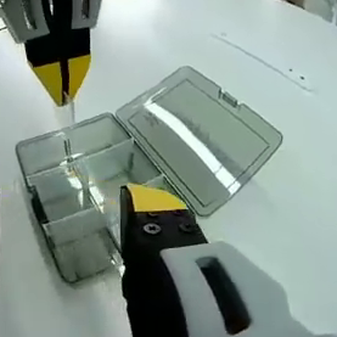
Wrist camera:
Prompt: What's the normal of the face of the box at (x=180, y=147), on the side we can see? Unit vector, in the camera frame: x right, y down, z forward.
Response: [-0.10, -0.44, -0.89]

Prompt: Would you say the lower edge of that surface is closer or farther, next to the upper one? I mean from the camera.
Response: Closer.

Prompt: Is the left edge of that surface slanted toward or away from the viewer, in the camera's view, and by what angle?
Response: 5° away from the viewer.

